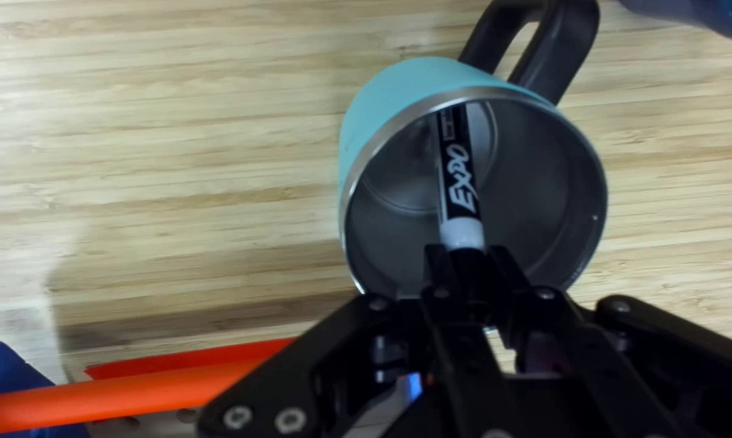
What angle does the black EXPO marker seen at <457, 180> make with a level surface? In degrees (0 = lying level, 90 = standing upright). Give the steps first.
Ends: lower <465, 252>; upper <450, 106>
Axis, upper to lower (right, down, forward): [-0.02, 0.86, -0.51]
Up: [0.04, 0.42, -0.90]
Result: 56 degrees.
